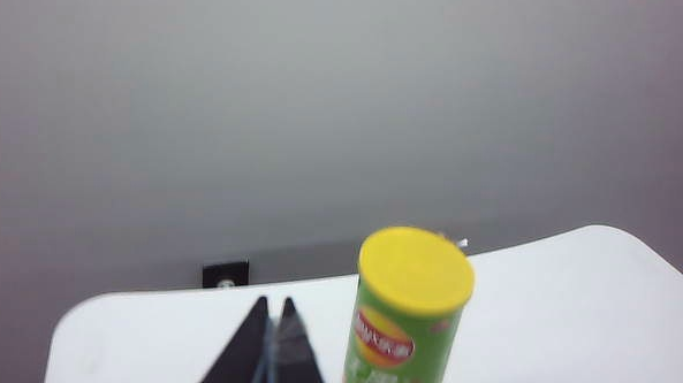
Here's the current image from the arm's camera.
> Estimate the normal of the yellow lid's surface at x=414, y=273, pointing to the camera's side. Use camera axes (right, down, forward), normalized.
(0.09, -0.82, -0.57)
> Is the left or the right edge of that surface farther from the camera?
The right edge.
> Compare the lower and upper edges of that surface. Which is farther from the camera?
The upper edge.
